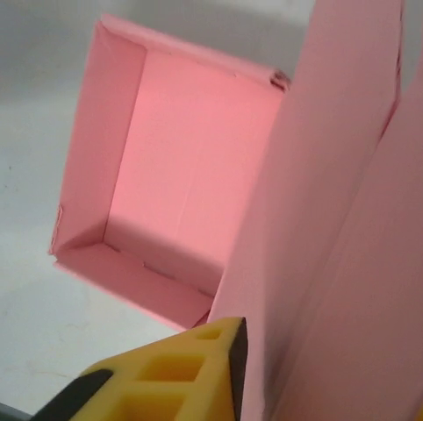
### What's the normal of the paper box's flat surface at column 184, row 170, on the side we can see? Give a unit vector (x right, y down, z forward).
[-0.45, 0.18, -0.87]

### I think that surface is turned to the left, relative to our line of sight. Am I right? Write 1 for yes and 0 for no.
1

